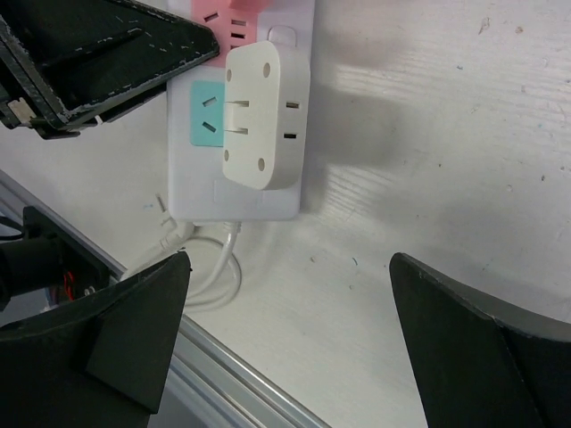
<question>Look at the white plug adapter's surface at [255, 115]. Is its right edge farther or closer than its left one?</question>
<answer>closer</answer>
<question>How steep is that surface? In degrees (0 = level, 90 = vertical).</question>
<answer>19 deg</answer>
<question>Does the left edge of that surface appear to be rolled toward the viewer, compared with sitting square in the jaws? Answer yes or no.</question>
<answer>no</answer>
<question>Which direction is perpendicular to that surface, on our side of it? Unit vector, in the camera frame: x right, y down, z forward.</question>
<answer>(-0.81, 0.09, -0.58)</answer>
